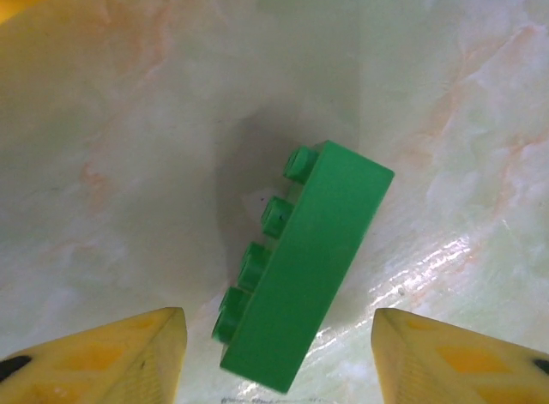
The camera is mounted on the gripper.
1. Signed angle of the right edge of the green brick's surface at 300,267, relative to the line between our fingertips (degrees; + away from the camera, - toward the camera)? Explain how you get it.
Normal (right, down, forward): (0.05, 0.10, -0.99)
Line between the fingertips: (1.00, 0.01, -0.02)
Result: 4
